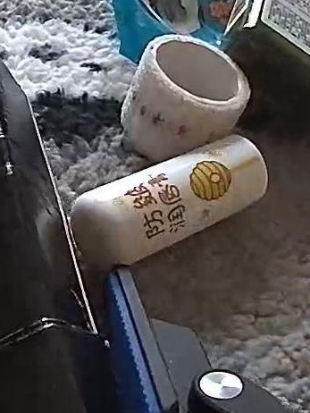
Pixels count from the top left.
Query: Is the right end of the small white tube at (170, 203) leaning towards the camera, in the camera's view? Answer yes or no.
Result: No.
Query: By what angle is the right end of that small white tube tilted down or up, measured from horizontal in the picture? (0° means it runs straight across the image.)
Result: Up by 24 deg.
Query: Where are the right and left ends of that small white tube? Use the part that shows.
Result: (264, 160) and (74, 244)
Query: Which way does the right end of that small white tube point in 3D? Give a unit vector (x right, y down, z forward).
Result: [0.80, -0.33, 0.50]
